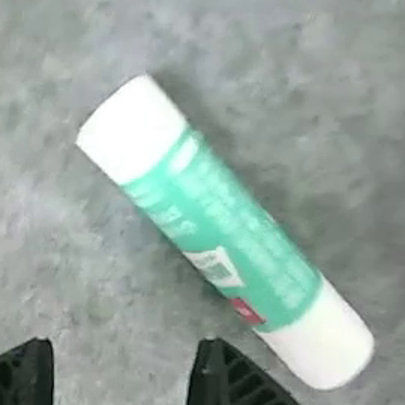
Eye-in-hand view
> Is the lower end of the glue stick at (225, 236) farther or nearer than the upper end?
Farther.
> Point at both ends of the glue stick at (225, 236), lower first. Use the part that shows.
(351, 380) and (106, 99)
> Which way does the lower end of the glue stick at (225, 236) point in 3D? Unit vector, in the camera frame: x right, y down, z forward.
(0.62, 0.72, 0.30)
